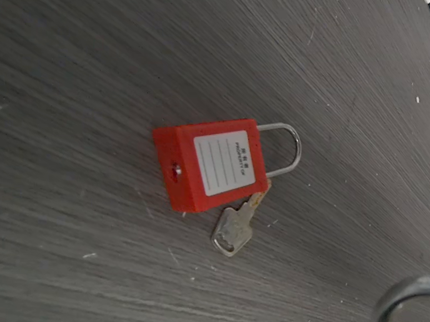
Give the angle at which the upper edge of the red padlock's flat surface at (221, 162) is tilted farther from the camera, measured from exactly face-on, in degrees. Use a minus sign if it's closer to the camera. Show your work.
Normal (right, down, forward): (0.58, -0.03, -0.81)
Result: 2
